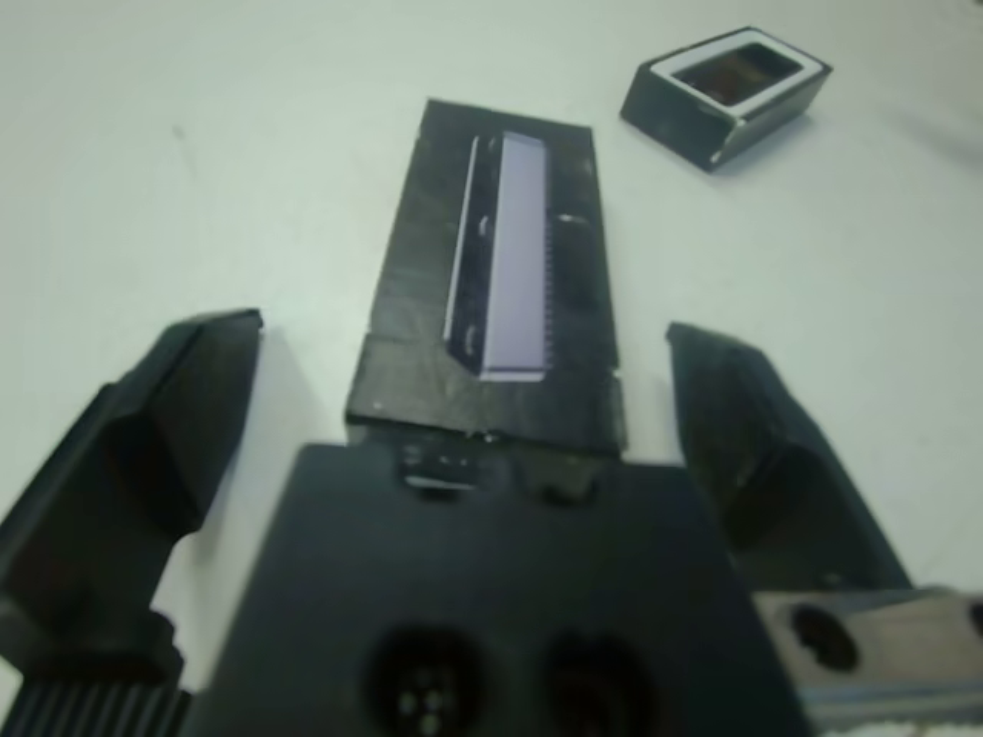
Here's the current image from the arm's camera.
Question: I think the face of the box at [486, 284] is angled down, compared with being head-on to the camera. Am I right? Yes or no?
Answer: no

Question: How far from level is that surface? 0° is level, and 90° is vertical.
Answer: 2 degrees

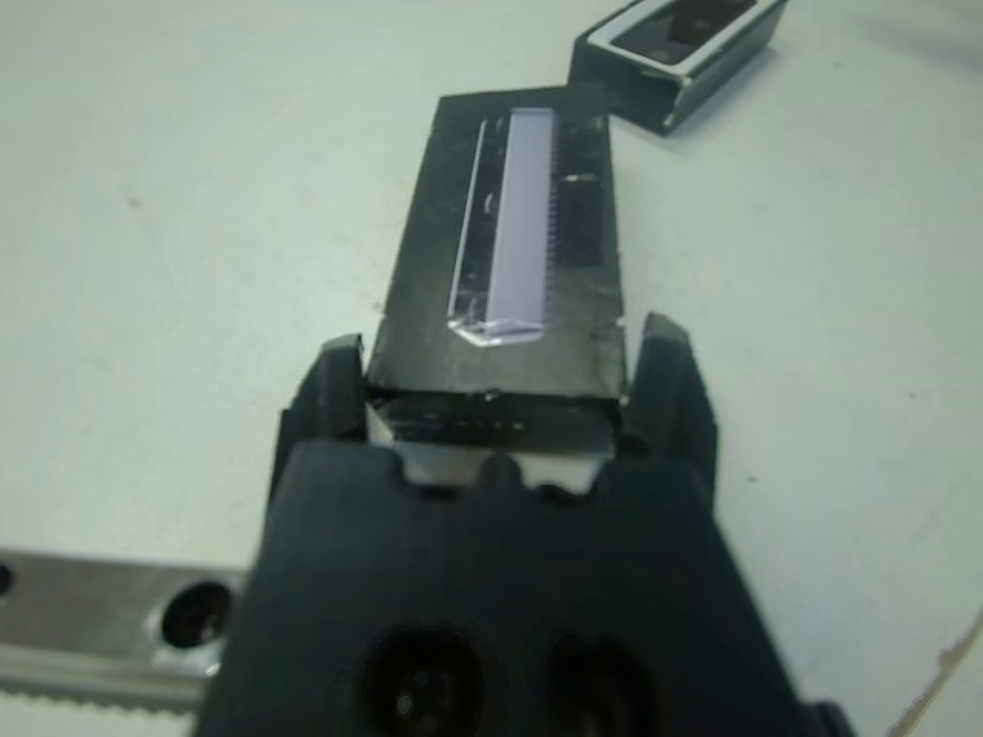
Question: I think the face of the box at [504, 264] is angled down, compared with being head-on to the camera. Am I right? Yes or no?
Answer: no

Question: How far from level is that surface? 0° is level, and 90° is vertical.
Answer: 6 degrees

